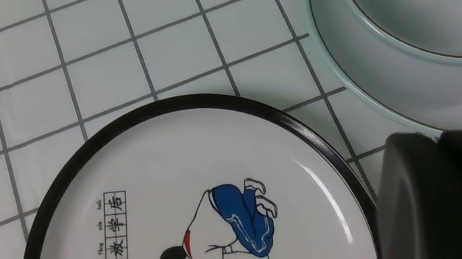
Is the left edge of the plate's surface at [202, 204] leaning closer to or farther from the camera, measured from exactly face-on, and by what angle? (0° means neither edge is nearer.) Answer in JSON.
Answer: {"direction": "farther", "degrees": 3}
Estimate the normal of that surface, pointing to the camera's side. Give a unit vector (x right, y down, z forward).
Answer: [-0.01, -0.18, -0.98]
